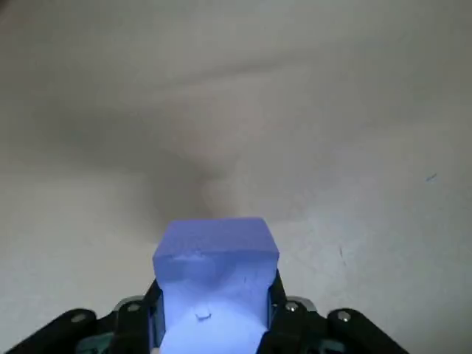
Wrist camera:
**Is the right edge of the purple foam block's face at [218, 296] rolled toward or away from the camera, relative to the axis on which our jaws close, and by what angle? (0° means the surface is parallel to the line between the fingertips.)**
4 degrees away from the camera

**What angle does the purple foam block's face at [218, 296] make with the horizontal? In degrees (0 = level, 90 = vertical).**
2 degrees

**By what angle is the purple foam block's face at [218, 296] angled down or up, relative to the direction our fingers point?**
2 degrees down

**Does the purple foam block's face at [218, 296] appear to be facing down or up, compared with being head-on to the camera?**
down

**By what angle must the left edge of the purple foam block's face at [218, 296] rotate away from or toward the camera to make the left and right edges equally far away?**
0 degrees

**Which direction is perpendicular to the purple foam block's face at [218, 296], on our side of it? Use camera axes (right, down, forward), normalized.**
x=0.06, y=0.15, z=-0.99

